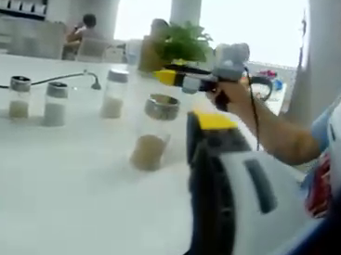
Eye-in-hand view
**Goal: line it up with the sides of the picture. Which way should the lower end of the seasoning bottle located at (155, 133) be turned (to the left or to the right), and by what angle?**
turn it 16° right

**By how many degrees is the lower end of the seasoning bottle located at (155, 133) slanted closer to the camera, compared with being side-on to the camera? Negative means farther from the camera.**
-28

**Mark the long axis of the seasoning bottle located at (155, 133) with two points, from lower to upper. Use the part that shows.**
(142, 170) and (164, 95)

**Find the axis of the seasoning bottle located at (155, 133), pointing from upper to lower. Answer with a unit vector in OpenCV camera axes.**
(-0.22, 0.88, 0.42)

